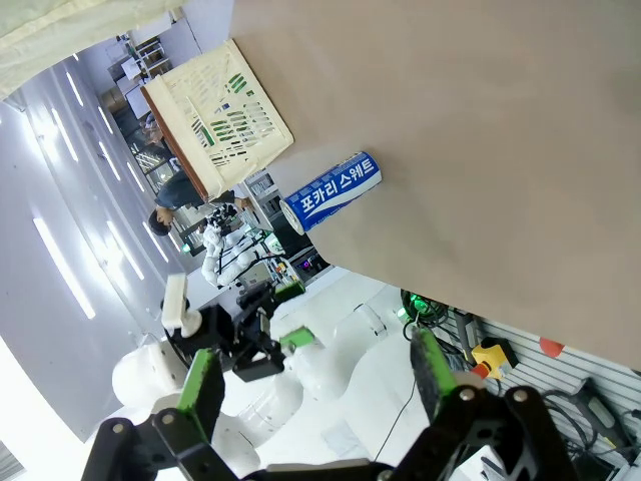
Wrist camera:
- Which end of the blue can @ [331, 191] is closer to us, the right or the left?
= left
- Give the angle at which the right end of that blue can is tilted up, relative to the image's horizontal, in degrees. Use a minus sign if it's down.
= 33
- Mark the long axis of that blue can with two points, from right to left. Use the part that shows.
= [375, 162] and [288, 220]
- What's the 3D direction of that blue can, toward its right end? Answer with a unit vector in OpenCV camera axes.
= x=0.81, y=-0.56, z=0.19
